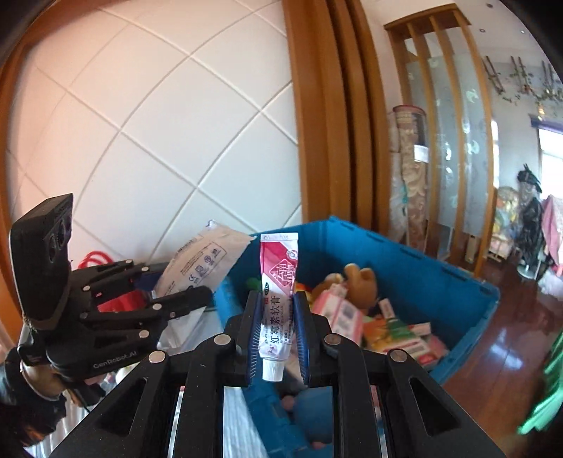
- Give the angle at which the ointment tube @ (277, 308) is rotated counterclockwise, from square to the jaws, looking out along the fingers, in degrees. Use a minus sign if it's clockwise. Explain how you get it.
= Ends: upper (279, 232); lower (274, 382)
Axis, lower to upper (right, down, forward): [0.03, -0.95, 0.32]
Fingers: [-0.02, -0.21, 0.98]
Result: -2
